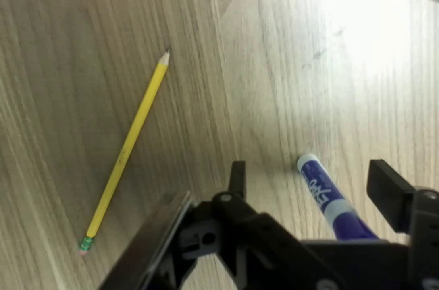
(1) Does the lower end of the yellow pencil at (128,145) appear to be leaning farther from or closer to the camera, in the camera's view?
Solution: Farther
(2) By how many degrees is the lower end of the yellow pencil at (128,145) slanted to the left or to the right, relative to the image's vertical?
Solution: Left by 23 deg
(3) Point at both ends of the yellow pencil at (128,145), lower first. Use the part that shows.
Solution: (81,254) and (169,48)
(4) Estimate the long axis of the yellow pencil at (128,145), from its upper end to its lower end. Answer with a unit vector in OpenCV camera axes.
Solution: (-0.43, 0.85, 0.30)
